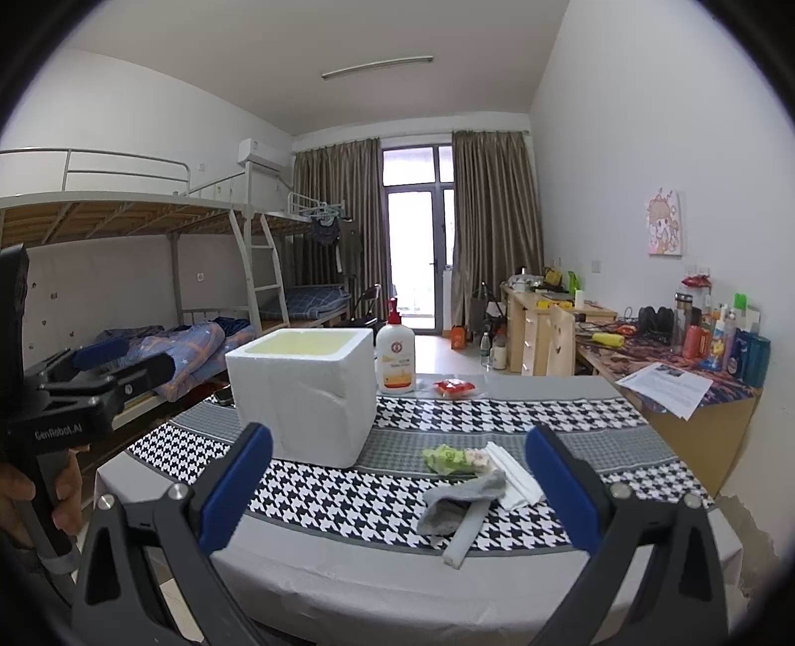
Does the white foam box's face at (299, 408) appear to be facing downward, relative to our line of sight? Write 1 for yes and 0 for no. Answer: 1
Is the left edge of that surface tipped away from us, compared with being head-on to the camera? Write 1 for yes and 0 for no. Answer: 1
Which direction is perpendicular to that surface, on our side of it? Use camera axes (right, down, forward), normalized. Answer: (-0.12, 0.19, -0.97)
